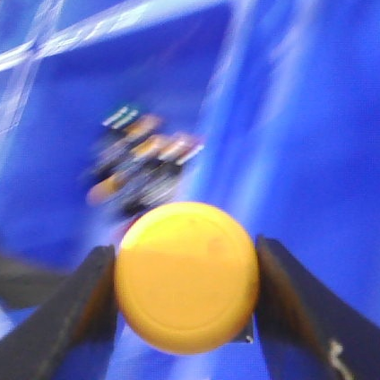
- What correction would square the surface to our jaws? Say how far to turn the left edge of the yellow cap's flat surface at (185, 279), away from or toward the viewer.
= Turn it toward the viewer by 2°
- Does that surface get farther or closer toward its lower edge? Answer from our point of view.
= Closer
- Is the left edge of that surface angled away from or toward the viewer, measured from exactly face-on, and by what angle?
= Away by 2°
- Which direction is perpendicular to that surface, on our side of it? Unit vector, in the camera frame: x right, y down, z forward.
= [-0.02, -0.38, -0.93]
